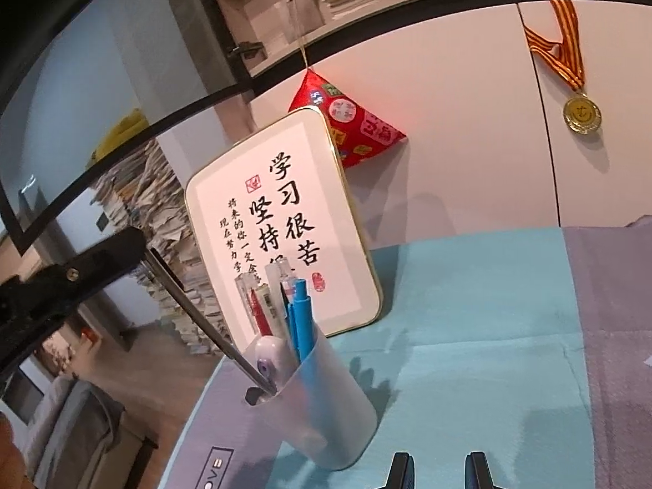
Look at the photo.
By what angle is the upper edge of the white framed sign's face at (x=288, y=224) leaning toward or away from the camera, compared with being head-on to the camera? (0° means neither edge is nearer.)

toward the camera by 1°

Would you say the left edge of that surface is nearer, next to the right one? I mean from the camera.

no

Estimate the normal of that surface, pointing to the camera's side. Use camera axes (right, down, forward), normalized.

(-0.36, 0.07, -0.93)

